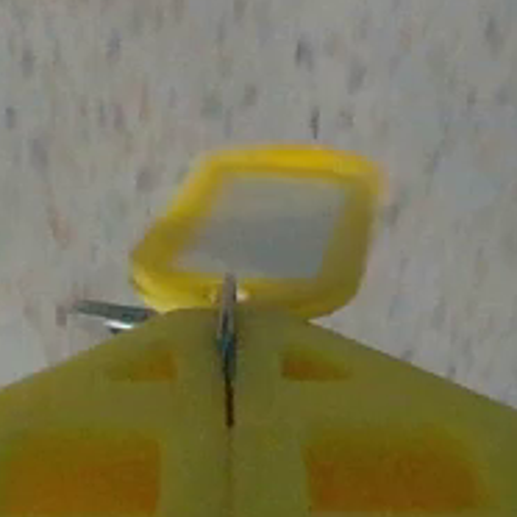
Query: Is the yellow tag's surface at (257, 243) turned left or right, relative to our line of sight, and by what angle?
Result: right by 1 deg
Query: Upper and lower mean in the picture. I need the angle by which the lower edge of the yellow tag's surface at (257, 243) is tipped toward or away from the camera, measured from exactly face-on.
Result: toward by 59 deg
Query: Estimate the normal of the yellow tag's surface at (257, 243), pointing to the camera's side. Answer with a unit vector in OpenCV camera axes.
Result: [0.01, -0.85, -0.53]
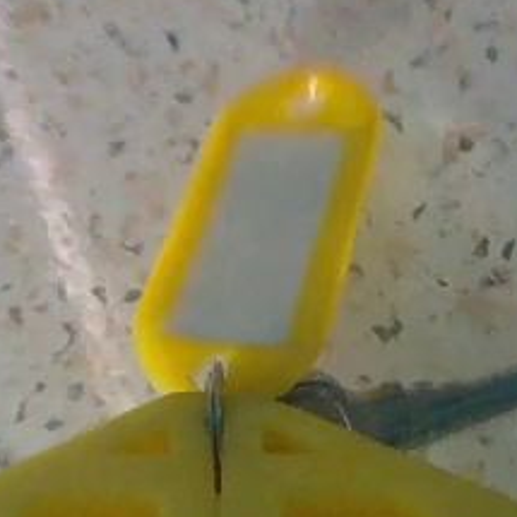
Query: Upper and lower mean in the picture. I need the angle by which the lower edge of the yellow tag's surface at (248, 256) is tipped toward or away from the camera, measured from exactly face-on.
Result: toward by 32 deg
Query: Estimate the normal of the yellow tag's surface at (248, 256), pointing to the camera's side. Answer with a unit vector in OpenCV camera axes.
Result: [-0.15, -0.52, -0.84]
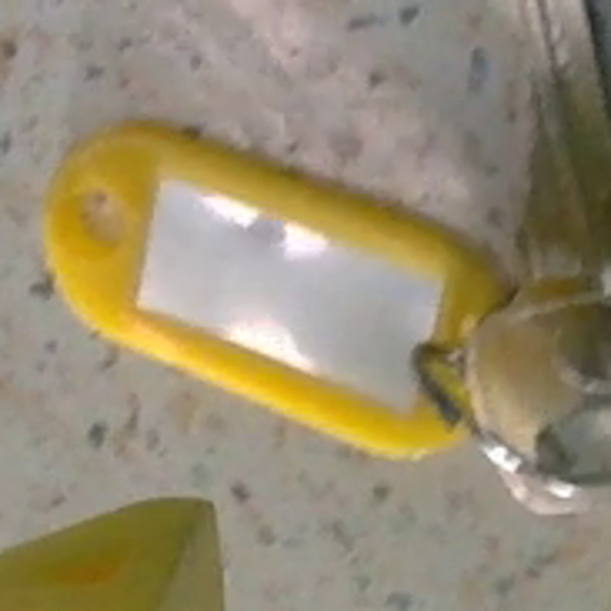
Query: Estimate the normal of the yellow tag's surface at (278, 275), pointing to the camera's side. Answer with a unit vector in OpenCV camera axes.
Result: [-0.43, 0.39, -0.81]
